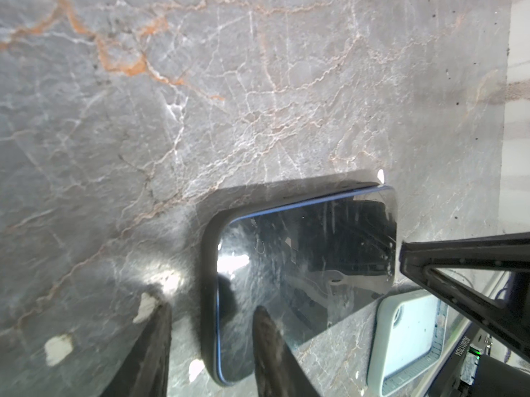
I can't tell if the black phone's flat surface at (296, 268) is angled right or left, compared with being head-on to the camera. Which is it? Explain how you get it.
Normal (right, down, forward): x=0.67, y=0.13, z=-0.73
Result: Right.
